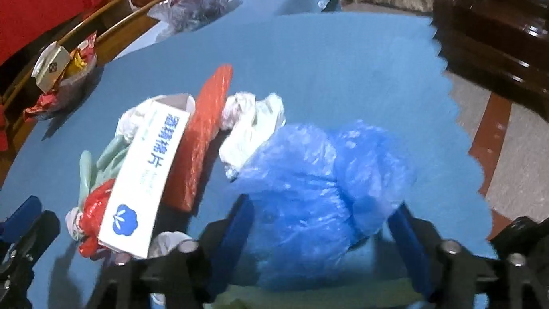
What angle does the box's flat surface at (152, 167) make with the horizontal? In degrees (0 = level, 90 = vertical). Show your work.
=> Normal (right, down, forward): x=0.36, y=-0.49, z=-0.79
Up: x=-0.28, y=-0.58, z=-0.76
Result: 38°
